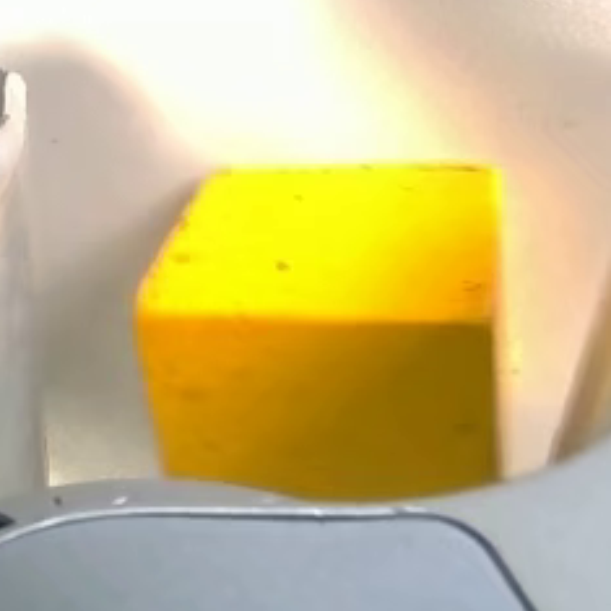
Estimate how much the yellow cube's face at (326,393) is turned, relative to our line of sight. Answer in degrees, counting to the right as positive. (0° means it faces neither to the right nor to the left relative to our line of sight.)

-11

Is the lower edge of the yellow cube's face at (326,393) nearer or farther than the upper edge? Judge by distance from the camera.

Farther

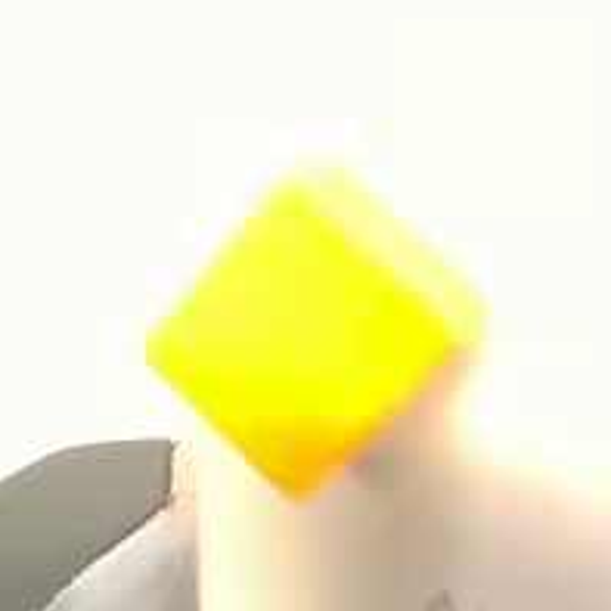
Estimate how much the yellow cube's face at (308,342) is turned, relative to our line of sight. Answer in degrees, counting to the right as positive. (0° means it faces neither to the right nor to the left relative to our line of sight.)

-12

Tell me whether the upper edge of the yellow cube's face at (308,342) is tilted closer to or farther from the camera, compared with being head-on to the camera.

Closer

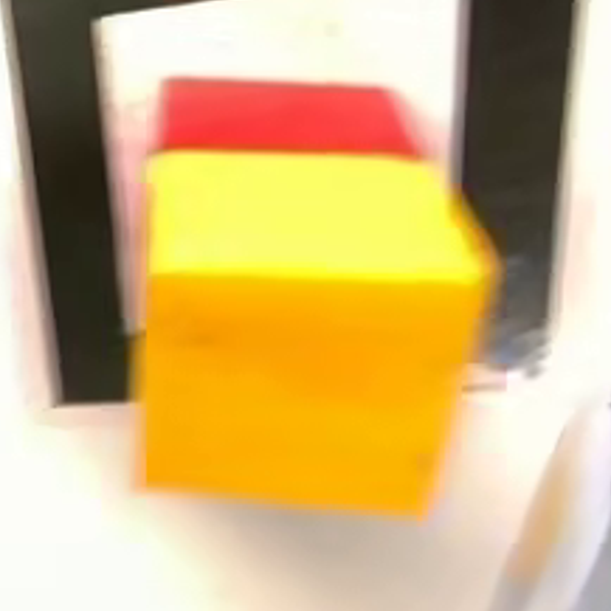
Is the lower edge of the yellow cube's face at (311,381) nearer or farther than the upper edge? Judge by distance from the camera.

Farther

